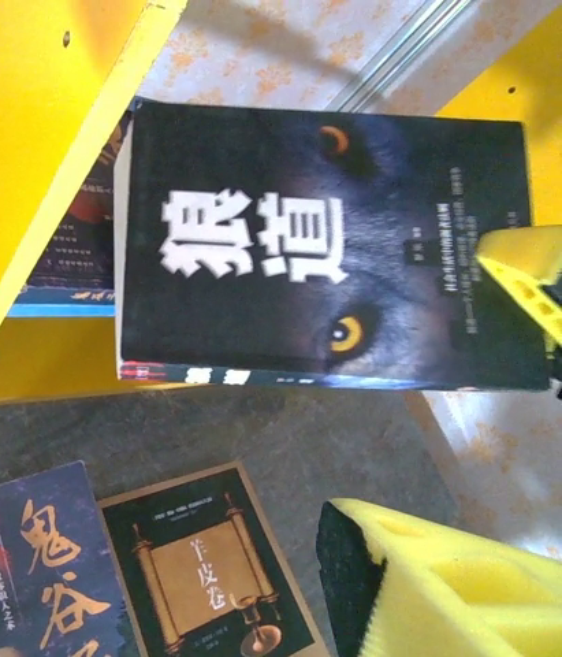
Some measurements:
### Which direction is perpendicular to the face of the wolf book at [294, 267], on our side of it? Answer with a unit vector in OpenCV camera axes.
[0.38, -0.24, -0.90]

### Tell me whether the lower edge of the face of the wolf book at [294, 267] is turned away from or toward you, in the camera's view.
toward

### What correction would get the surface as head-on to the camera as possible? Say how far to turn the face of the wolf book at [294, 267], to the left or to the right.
turn it 25 degrees left

